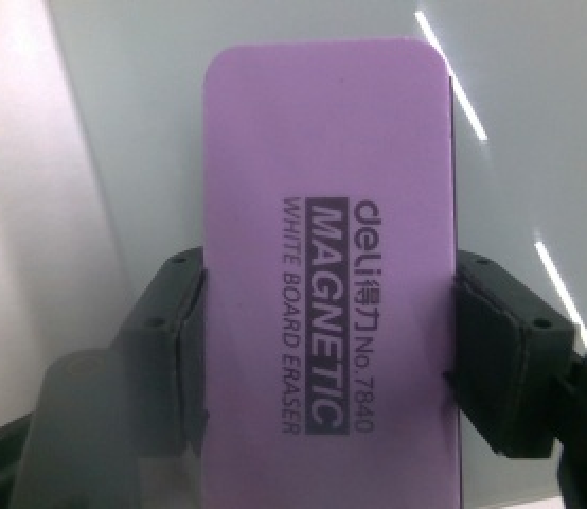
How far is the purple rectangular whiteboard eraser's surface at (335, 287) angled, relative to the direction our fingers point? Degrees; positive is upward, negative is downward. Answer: 20
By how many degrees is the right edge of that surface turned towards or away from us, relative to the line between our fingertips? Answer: 4 deg towards
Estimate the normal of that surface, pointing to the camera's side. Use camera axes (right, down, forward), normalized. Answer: x=-0.03, y=-0.05, z=-1.00
